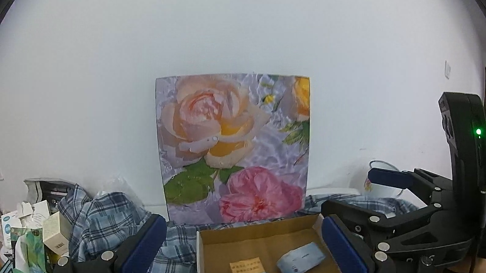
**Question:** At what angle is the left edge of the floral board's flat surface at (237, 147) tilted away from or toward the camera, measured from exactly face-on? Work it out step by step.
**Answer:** Normal (right, down, forward): (0.14, 0.10, -0.99)
Result: toward by 6 deg

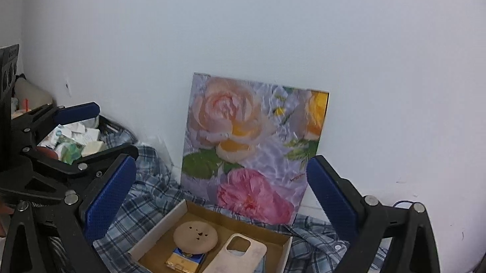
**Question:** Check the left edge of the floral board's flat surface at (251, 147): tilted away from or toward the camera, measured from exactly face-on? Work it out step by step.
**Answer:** Normal (right, down, forward): (-0.38, 0.16, -0.91)
Result: away

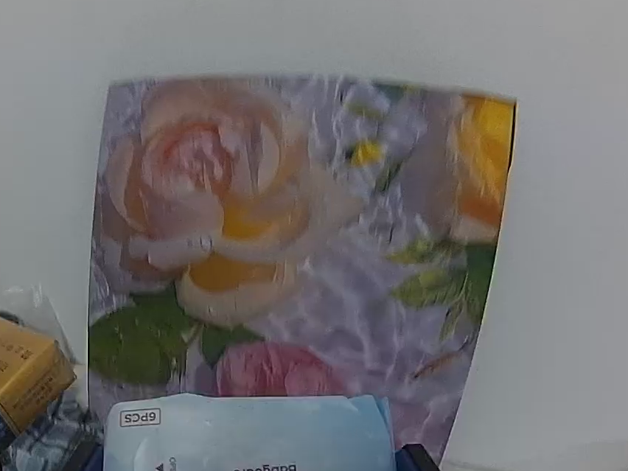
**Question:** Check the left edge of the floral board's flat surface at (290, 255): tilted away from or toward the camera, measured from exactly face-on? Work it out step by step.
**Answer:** Normal (right, down, forward): (-0.28, 0.01, -0.96)
Result: away

